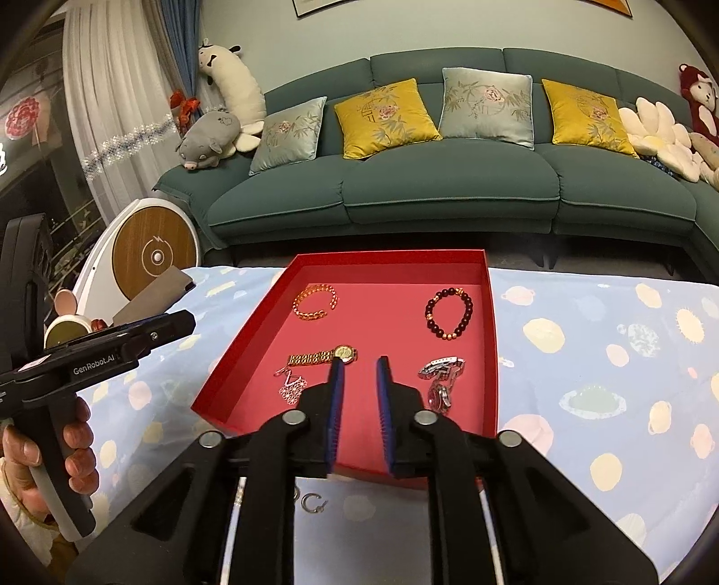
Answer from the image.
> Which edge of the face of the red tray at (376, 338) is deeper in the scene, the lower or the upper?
upper
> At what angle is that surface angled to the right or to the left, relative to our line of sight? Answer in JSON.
{"direction": "left", "degrees": 13}
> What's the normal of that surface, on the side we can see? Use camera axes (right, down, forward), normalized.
x=-0.21, y=-0.76, z=-0.61
